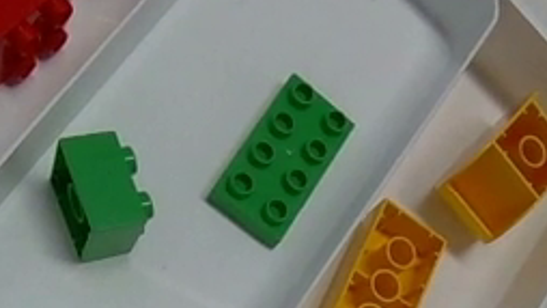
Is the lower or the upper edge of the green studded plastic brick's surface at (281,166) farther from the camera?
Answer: upper
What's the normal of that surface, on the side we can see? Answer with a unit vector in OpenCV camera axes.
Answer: (0.32, -0.41, -0.85)
